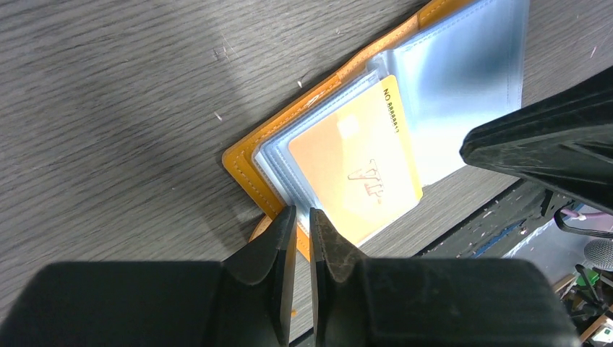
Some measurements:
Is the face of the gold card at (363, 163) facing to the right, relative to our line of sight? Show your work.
Normal (right, down, forward): [0.42, 0.49, -0.76]
Result: Yes.
